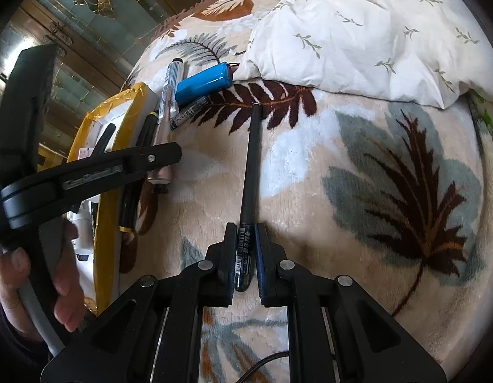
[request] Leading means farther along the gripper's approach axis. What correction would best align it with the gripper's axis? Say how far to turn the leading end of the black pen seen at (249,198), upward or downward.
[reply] turn it 58 deg down
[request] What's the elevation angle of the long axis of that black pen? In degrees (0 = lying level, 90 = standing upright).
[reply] 1 deg
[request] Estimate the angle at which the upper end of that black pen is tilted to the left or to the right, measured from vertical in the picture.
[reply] 6 deg right
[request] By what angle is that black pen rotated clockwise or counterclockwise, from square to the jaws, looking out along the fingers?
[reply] 7 deg CW
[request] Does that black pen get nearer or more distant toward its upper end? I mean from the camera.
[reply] more distant
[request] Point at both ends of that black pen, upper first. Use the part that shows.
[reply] (258,104) and (240,291)
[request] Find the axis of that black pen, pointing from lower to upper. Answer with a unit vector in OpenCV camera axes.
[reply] (0.10, -0.96, 0.25)
